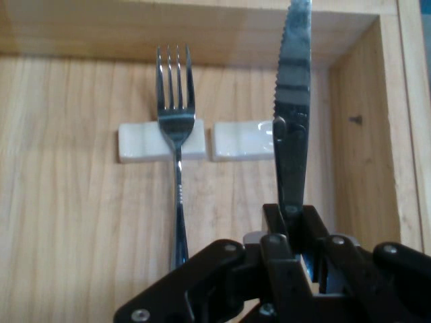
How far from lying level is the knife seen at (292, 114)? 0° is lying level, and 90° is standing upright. 25°
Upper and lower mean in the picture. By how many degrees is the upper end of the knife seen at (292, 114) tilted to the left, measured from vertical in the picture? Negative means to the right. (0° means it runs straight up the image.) -2
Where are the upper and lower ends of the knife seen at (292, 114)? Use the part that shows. (296, 0) and (289, 219)
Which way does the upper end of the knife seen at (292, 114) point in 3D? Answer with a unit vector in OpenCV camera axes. x=0.00, y=-0.99, z=-0.17
